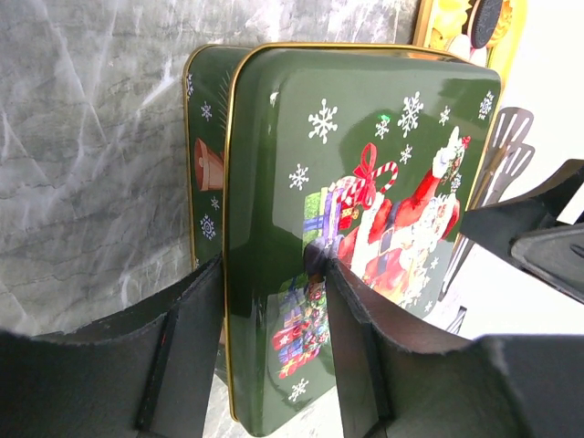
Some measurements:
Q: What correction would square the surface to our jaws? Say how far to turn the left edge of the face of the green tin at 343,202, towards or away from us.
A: Turn it away from us by 40°
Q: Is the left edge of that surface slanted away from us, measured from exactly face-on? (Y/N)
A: N
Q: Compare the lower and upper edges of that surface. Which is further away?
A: Lower
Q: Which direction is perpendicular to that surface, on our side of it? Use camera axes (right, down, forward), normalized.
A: x=0.64, y=0.35, z=-0.68
